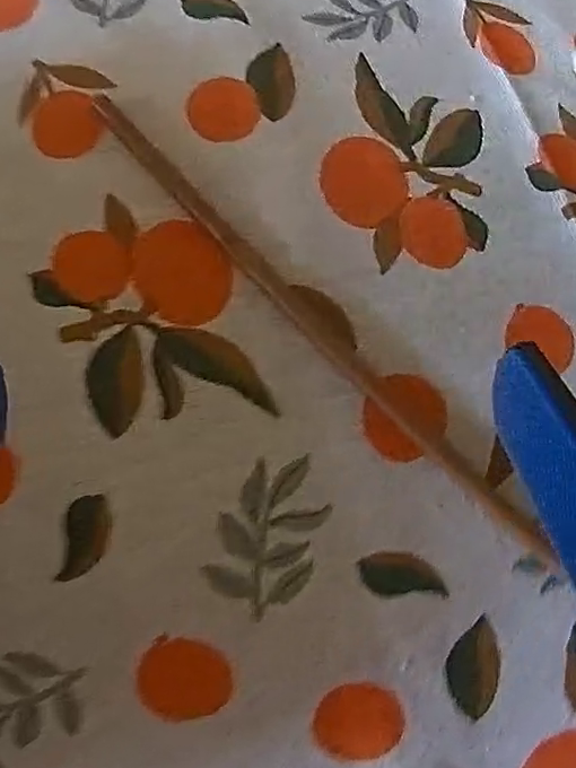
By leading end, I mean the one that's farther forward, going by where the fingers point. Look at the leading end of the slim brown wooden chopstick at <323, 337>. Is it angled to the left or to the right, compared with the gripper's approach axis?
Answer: To the left.
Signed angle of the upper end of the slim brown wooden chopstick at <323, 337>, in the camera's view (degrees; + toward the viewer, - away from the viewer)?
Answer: -5
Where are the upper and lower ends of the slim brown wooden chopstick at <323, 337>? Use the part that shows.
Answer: <94, 97> and <556, 567>
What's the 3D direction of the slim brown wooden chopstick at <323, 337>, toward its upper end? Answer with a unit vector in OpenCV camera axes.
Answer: x=-0.69, y=-0.73, z=0.05
